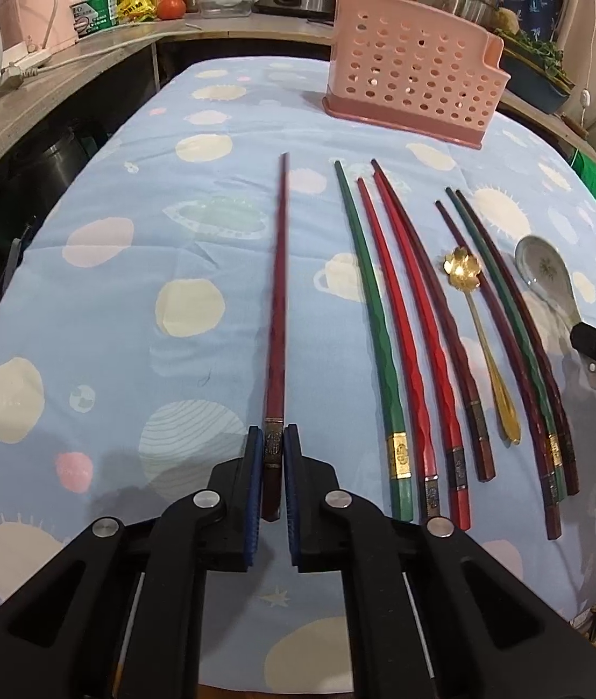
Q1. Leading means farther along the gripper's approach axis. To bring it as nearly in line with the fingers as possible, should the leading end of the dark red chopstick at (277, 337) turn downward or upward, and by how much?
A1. turn it down by 47°

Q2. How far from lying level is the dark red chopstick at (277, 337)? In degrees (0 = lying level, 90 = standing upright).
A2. 2°

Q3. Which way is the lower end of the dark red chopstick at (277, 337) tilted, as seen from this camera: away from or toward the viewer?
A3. toward

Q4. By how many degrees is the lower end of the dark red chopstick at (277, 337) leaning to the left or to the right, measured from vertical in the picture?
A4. left by 2°

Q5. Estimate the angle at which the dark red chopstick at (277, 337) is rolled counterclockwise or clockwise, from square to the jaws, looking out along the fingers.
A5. CW by 3°

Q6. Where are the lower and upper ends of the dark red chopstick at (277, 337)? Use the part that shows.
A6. (269, 521) and (284, 153)

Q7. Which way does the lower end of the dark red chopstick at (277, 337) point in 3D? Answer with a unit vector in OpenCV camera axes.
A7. x=-0.01, y=0.88, z=-0.47

